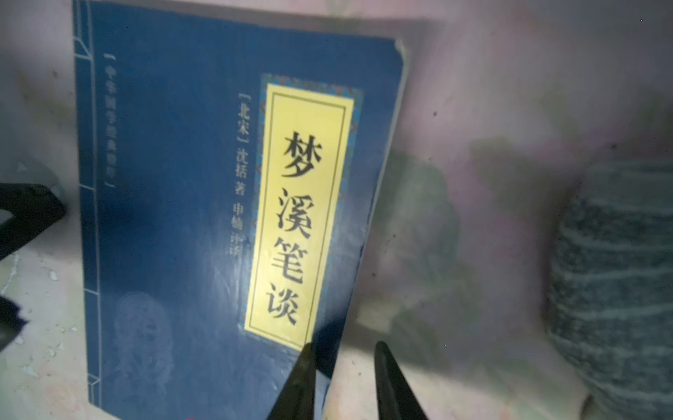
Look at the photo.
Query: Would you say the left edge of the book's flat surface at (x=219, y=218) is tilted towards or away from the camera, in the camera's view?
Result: away
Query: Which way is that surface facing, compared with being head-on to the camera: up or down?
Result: down
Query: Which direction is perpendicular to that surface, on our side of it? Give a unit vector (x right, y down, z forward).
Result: (-0.22, 0.18, -0.96)
